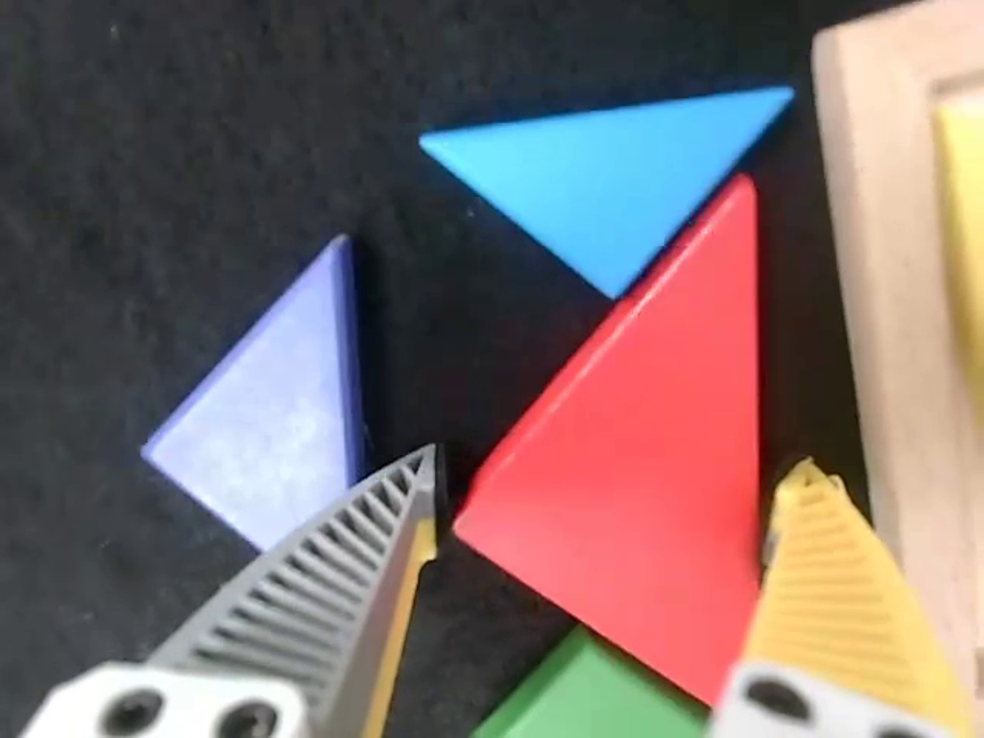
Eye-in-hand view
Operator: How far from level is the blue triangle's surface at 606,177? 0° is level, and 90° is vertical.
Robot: 2 degrees.
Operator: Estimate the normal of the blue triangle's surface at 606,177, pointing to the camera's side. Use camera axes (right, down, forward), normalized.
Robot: x=-0.05, y=0.32, z=-0.94
